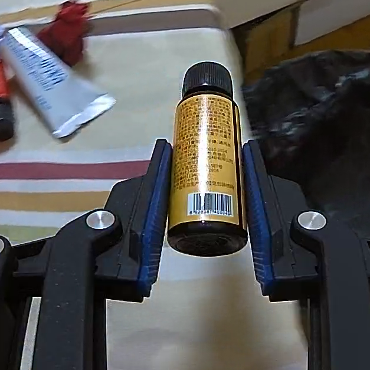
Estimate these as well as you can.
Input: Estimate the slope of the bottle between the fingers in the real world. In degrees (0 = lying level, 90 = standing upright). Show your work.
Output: Ends: upper (209,61); lower (204,256)
Axis, lower to upper (right, down, forward): x=0.06, y=-0.88, z=0.47
Up: x=-0.05, y=-0.49, z=-0.87
Result: 1 degree.
